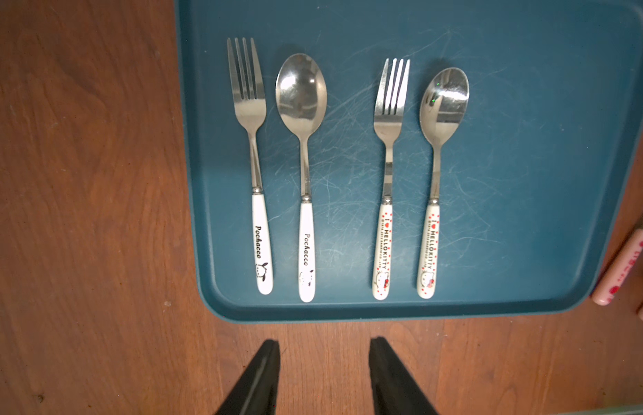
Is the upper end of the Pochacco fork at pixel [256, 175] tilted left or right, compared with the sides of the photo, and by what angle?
left by 5°

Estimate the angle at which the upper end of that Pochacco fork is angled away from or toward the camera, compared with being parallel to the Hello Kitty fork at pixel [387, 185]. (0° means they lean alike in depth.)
away by 2°

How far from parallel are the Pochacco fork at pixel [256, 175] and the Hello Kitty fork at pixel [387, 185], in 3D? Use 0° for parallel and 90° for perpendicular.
3°

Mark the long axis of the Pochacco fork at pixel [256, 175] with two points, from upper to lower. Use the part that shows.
[244, 37] and [266, 294]

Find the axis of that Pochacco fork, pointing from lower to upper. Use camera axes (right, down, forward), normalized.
[-0.05, -0.99, -0.13]

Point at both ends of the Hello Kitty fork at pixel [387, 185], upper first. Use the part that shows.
[392, 58] and [381, 300]

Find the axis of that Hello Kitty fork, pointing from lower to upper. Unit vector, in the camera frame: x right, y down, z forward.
[0.01, -0.99, -0.15]

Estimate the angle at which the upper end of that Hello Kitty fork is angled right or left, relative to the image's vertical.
right by 3°

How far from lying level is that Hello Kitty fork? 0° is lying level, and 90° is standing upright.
4°

